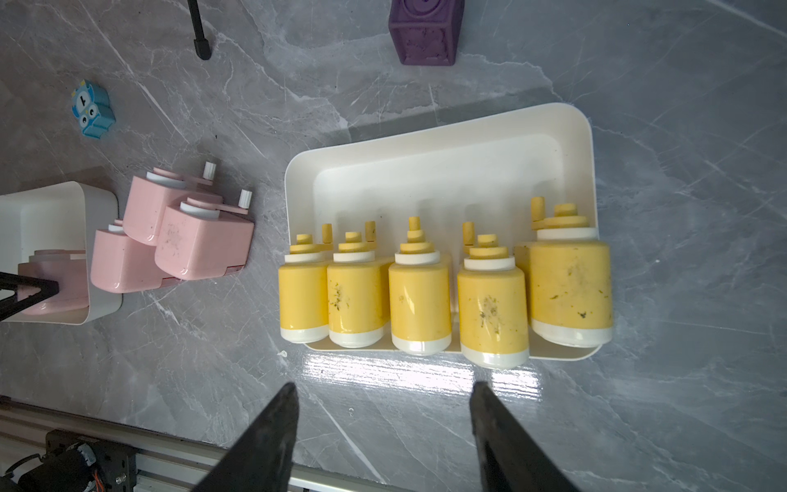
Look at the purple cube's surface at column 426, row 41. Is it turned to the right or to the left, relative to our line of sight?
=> left
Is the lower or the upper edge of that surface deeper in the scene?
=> lower
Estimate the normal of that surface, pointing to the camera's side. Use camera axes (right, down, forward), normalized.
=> [-0.19, 0.98, 0.03]
